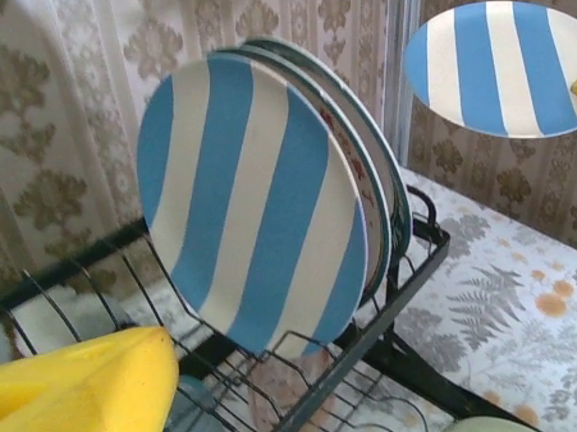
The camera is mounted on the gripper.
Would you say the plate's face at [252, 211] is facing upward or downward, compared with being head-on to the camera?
Down
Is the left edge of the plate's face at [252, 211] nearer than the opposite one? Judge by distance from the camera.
No
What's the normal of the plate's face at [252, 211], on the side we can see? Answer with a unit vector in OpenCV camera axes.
[-0.68, 0.31, -0.66]
